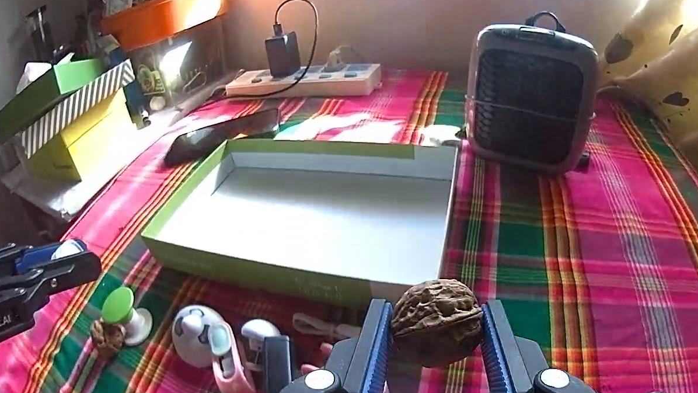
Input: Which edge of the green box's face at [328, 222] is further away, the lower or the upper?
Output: Upper
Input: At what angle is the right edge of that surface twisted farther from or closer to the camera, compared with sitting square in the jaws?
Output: 0 degrees
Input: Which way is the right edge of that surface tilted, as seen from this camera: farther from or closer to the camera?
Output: Closer
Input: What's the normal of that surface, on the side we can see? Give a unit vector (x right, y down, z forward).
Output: (-0.15, -0.77, -0.63)
